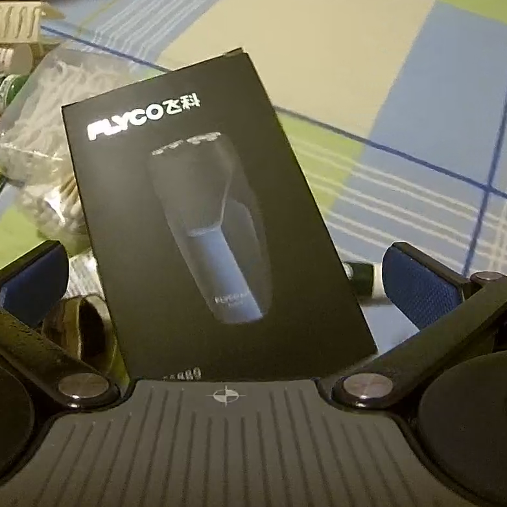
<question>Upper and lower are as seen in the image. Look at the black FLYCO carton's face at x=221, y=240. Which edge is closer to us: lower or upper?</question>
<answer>the lower edge</answer>
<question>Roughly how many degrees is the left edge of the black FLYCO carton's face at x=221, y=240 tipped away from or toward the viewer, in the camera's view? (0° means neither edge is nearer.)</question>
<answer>0°</answer>
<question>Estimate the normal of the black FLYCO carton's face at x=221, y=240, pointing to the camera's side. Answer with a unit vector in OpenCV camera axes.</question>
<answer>(0.06, -0.20, -0.98)</answer>
